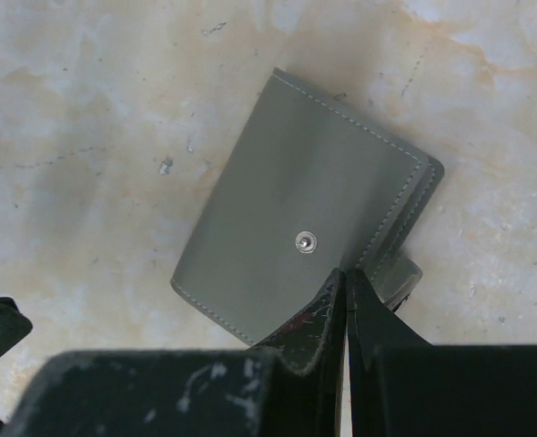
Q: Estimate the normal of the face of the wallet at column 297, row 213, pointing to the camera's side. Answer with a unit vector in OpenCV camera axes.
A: [-0.45, 0.04, -0.89]
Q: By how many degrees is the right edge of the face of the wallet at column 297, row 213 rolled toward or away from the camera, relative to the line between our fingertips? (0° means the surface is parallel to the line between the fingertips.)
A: 15 deg toward.
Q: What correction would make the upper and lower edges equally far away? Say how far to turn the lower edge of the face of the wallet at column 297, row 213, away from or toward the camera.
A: Turn it 2 deg toward the camera.
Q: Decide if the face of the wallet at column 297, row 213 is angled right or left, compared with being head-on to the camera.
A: Left.
